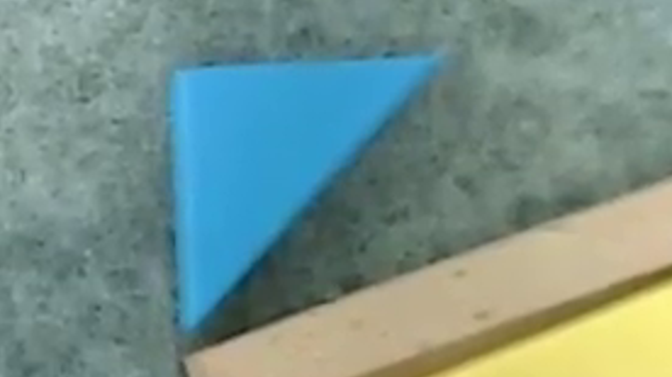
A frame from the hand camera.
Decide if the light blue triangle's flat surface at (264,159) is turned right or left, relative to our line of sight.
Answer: right
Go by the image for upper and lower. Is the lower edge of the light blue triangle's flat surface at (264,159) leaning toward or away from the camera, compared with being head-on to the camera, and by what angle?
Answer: toward the camera by 8 degrees
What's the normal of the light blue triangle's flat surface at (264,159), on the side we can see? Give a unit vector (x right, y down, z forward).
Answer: x=0.21, y=-0.11, z=-0.97
